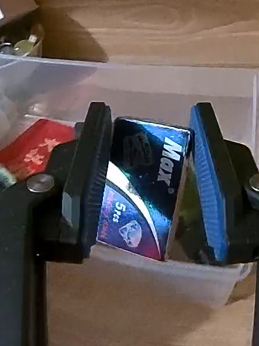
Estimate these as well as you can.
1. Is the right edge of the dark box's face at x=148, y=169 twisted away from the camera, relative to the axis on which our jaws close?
no
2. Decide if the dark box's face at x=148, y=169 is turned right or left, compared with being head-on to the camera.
left
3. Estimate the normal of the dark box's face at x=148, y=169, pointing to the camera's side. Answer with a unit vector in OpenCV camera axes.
x=-0.31, y=0.03, z=-0.95
